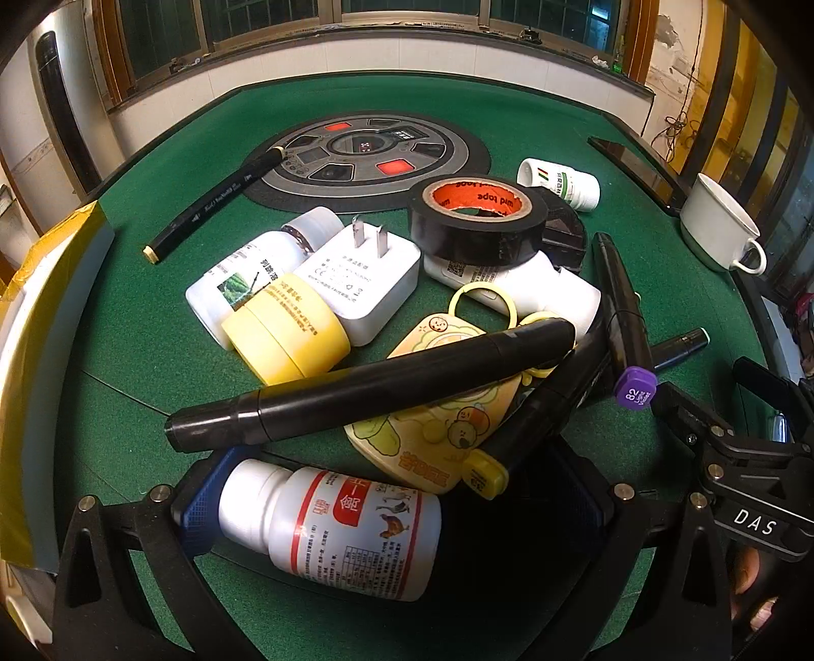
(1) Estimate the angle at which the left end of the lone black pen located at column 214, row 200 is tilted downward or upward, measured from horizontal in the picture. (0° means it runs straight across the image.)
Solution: 39 deg down
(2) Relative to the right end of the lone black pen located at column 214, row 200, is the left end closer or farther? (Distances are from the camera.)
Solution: Closer
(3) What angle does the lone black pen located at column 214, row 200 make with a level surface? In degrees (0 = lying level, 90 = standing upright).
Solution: 2 deg
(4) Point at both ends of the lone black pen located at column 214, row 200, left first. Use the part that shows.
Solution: column 148, row 260 and column 287, row 149
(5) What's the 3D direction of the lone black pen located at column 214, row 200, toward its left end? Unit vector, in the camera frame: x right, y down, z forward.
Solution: (-0.53, 0.73, -0.43)
